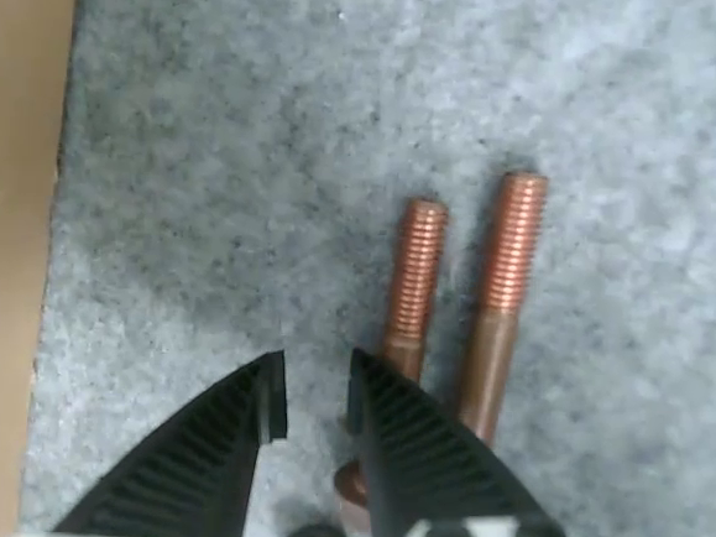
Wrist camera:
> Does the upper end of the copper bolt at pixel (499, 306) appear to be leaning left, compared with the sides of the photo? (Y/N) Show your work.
Ends: upper (527, 172); lower (472, 439)
Result: N
